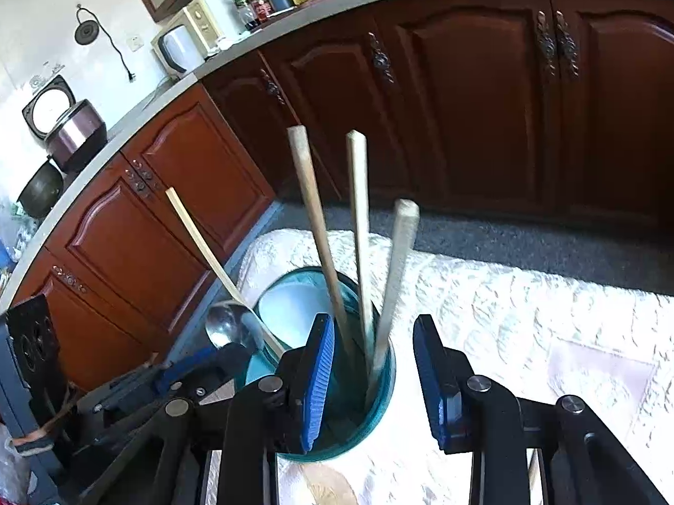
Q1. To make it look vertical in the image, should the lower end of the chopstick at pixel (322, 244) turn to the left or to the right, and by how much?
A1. turn it 14° left

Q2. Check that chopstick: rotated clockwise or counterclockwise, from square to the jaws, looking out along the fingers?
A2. CCW

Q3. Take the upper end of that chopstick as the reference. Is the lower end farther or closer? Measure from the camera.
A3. farther

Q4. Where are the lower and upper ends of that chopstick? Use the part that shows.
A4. (353, 362) and (295, 125)

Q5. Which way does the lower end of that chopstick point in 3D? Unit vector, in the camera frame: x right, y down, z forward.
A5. [0.20, 0.87, 0.46]

